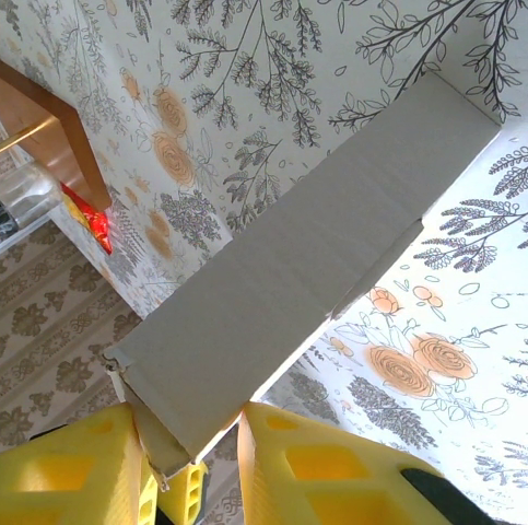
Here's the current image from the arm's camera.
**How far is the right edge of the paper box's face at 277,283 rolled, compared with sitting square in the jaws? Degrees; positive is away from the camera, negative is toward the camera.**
5

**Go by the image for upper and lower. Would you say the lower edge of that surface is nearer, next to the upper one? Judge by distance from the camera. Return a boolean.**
true

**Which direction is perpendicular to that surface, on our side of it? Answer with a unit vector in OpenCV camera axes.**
(0.24, -0.38, -0.89)

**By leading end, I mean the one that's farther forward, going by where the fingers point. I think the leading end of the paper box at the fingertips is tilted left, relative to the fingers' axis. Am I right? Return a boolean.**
false

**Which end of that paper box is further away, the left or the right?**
the right end

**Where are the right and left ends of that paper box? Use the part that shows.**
467,99 and 127,436

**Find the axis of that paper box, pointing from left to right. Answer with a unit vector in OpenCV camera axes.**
(0.65, -0.62, 0.44)

